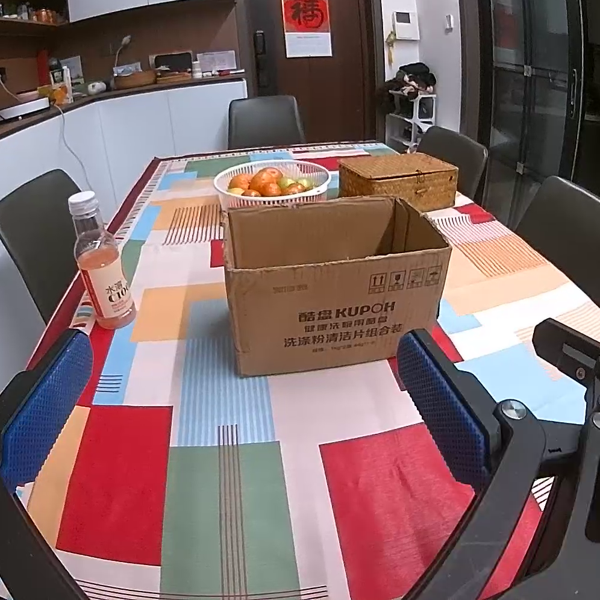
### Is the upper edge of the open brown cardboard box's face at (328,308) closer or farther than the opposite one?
closer

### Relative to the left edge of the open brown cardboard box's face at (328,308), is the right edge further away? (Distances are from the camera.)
yes

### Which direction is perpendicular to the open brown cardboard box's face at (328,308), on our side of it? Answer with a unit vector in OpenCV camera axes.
(0.15, 0.62, -0.77)

